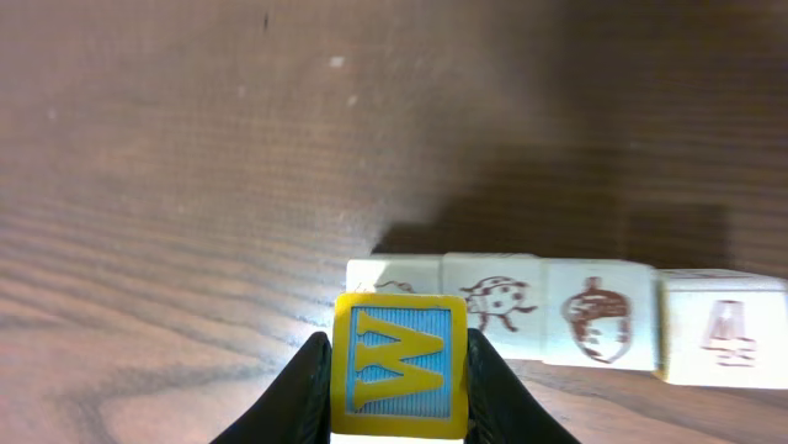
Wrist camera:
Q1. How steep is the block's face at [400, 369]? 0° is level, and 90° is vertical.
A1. 18°

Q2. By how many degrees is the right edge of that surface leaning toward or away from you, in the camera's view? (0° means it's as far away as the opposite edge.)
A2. 1° toward

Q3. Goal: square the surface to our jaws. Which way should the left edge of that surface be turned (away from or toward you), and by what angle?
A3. Turn it 2° toward me

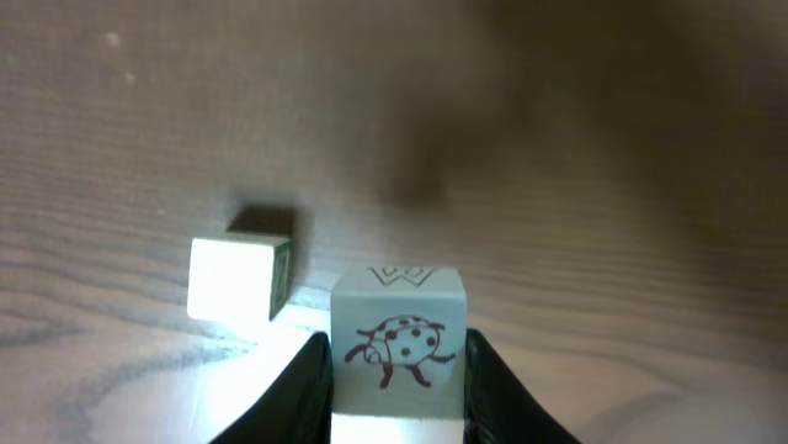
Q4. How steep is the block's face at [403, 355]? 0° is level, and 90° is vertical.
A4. 6°

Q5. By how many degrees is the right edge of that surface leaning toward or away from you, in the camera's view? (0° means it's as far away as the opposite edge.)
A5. 1° toward

